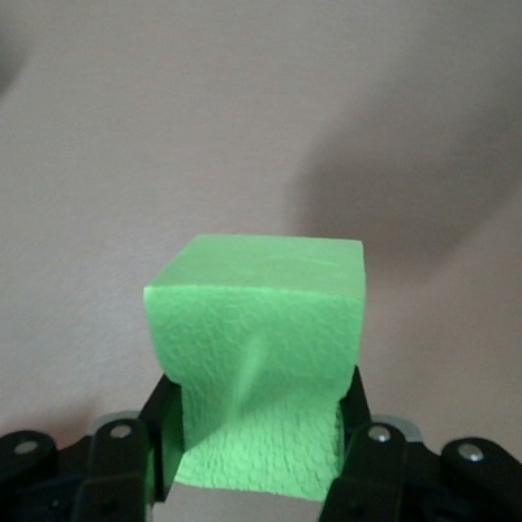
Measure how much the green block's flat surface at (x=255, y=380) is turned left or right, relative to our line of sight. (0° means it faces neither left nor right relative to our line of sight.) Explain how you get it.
Normal (right, down, forward): x=-0.17, y=0.26, z=-0.95
Result: left by 11°

